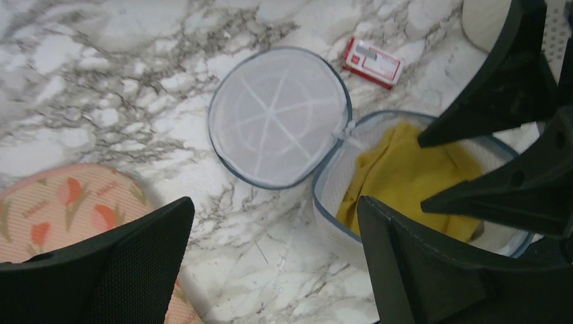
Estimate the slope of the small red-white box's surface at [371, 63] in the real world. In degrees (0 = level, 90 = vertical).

1 degree

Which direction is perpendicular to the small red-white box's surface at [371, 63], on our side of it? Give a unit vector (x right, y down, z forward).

[0.06, -0.06, -1.00]

